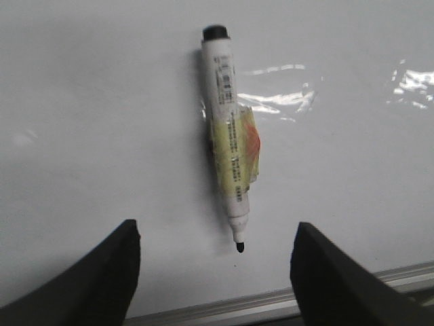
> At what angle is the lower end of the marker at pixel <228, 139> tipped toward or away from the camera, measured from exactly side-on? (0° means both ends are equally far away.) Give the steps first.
Ends: lower <242, 252>; upper <214, 25>
Axis, upper to lower (right, down, forward): [0.13, 0.94, 0.32]
Result: Away from the camera by 17°.
